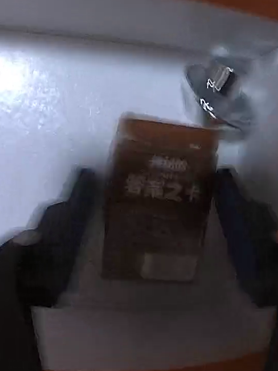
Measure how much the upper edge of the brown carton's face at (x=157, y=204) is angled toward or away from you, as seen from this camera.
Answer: Toward by 8°
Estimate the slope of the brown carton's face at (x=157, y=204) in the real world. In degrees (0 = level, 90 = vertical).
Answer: 7°
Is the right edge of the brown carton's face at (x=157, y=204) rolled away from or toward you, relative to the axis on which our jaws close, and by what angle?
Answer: Away by 6°
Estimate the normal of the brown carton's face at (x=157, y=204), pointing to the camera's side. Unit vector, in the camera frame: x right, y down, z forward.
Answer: x=0.07, y=0.08, z=-0.99
